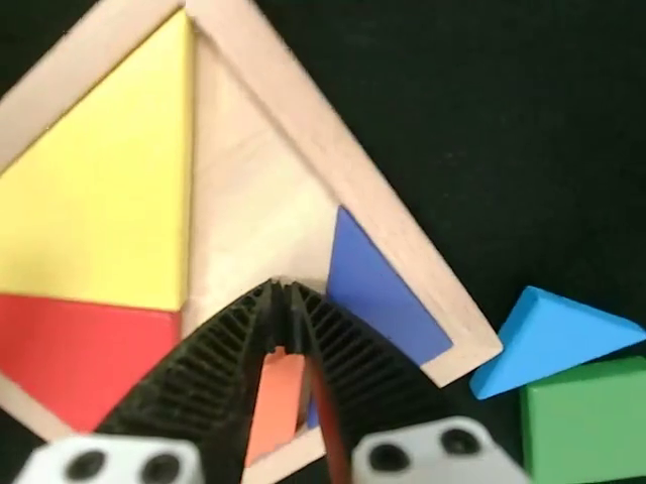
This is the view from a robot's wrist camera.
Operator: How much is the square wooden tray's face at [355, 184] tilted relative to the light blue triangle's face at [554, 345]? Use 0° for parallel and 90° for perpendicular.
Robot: 2°
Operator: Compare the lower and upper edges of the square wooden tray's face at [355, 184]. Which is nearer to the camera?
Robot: Upper
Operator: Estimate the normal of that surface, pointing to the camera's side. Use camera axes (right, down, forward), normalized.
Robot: x=0.00, y=0.38, z=-0.92
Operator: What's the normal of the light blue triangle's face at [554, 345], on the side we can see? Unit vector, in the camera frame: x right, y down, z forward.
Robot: x=0.00, y=0.41, z=-0.91
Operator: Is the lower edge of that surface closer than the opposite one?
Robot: No
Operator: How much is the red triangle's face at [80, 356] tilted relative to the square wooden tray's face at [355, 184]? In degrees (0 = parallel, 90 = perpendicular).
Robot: 1°
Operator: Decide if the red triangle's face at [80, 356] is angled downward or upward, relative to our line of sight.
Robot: Down
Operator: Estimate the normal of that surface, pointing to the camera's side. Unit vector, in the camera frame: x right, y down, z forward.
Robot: x=0.01, y=0.40, z=-0.92
